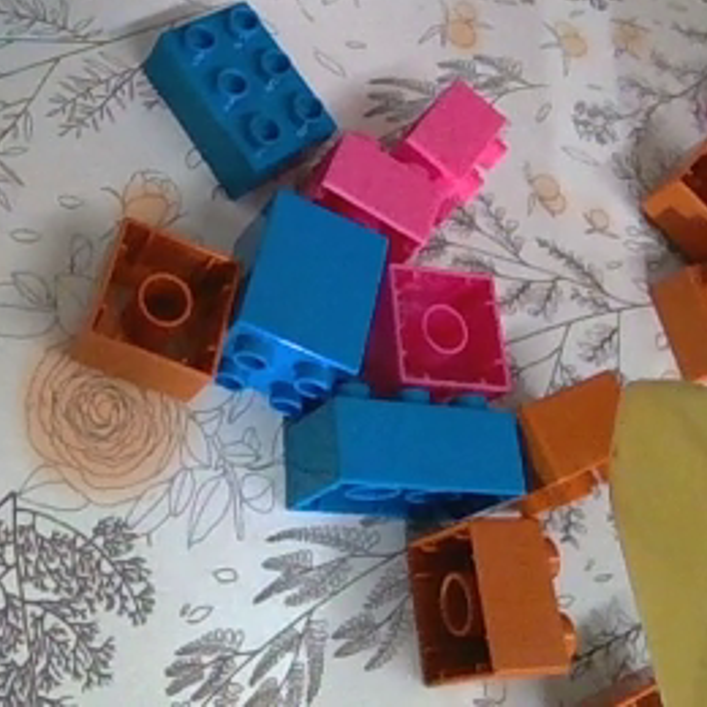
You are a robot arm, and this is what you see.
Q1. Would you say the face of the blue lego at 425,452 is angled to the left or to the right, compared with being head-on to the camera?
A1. to the right

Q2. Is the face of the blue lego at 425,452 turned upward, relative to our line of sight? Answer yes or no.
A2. yes

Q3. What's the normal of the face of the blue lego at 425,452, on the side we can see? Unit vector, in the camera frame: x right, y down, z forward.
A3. x=0.42, y=-0.31, z=-0.85

